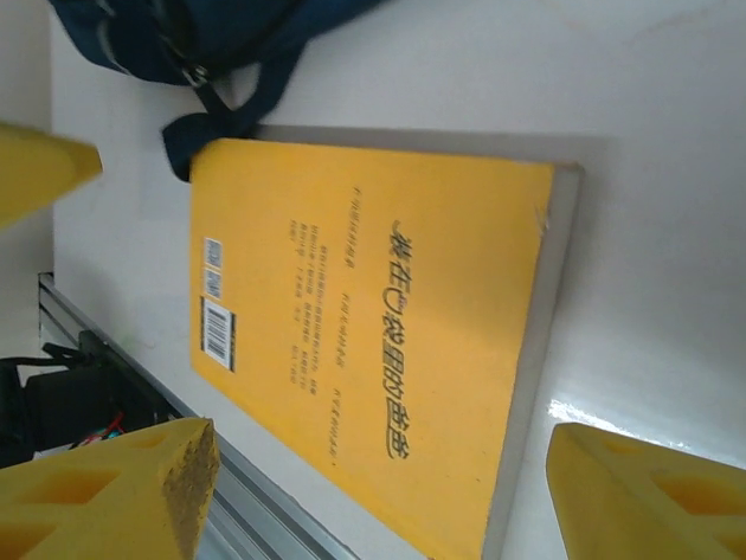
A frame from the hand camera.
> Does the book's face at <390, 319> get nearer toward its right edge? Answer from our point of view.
yes
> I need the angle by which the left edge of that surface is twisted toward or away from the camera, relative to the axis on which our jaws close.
away by 42 degrees
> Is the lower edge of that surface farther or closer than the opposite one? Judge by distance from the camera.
farther
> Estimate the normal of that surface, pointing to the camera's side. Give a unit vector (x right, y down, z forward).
(-0.68, 0.10, -0.73)
